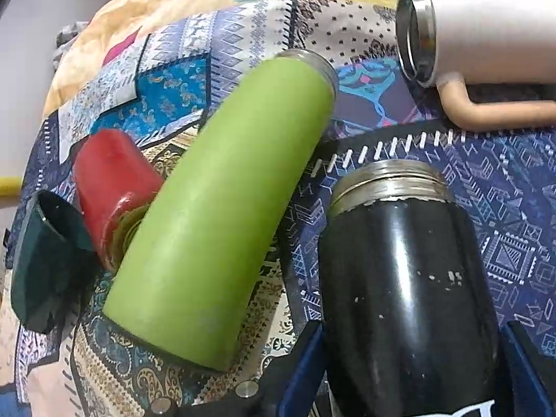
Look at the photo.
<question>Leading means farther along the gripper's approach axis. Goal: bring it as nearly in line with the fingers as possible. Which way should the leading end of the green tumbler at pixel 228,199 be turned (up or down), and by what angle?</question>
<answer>turn it down by 49 degrees</answer>
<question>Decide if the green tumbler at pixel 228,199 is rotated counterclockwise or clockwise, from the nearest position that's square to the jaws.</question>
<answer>clockwise</answer>
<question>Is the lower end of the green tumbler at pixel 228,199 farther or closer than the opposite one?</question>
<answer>closer</answer>
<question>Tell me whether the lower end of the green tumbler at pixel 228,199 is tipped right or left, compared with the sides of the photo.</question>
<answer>left</answer>
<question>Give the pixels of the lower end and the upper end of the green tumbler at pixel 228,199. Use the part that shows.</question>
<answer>173,360 and 316,53</answer>
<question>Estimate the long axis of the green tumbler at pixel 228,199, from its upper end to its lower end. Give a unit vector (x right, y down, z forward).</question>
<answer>[-0.34, 0.84, -0.42]</answer>
